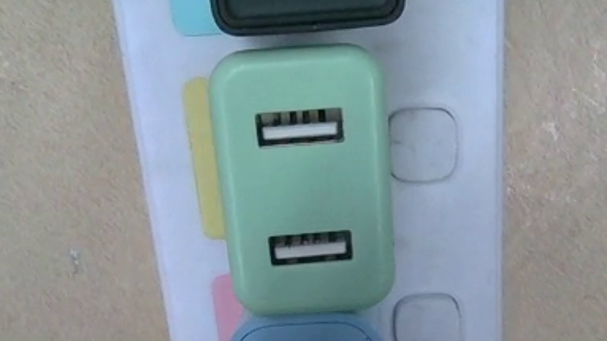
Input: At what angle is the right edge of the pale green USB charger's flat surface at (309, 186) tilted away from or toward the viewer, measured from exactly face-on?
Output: Toward the viewer by 2 degrees
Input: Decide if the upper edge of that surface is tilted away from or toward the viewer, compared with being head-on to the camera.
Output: Toward the viewer
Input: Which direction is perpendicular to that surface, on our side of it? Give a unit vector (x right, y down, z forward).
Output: [-0.04, 0.16, -0.99]
